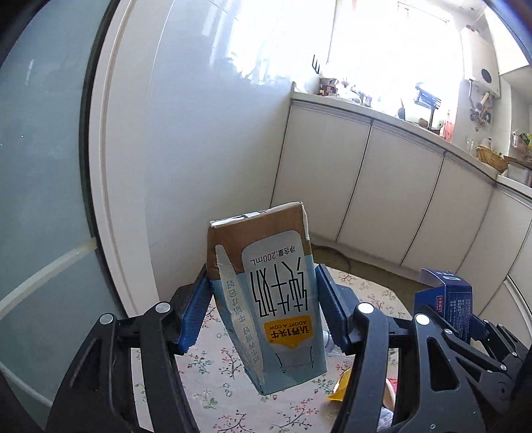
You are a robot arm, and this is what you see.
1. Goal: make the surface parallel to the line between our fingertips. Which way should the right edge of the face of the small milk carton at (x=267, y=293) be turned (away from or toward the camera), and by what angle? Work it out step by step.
Normal (right, down, forward): (0.11, 0.03, -0.99)
Line between the fingertips: (1.00, 0.01, 0.01)
Result: Turn it 6° toward the camera.
